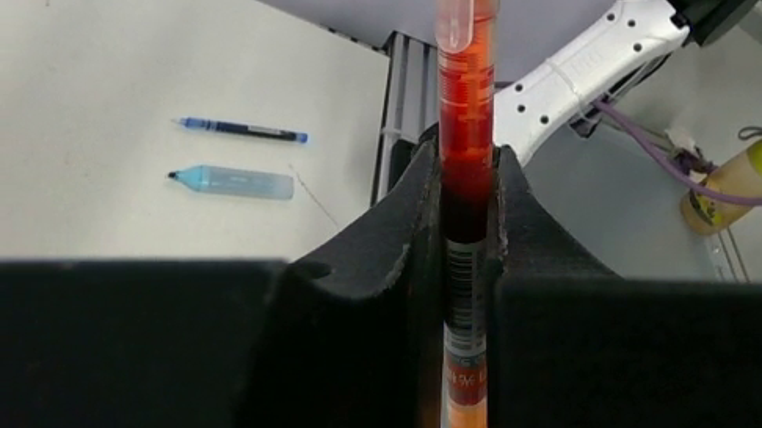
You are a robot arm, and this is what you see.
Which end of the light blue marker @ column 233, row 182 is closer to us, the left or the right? the left end
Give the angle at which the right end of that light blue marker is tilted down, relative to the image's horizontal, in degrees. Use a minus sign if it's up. 7
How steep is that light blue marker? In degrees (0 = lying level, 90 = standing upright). 2 degrees
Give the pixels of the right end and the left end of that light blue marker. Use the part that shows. column 293, row 189 and column 168, row 174
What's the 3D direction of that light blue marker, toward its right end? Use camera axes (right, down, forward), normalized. x=0.88, y=0.10, z=0.46
